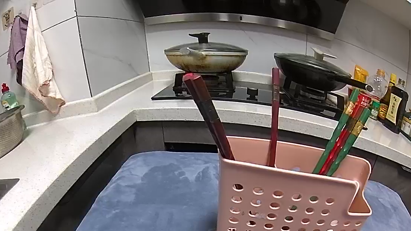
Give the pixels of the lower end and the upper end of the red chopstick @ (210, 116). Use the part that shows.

(229, 161) and (189, 72)

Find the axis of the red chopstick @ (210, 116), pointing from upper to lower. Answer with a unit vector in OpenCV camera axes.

[0.36, 0.82, 0.44]

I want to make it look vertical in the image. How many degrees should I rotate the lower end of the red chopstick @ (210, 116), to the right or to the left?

Turn it left by 24°

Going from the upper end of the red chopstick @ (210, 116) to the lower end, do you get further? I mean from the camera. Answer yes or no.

Yes

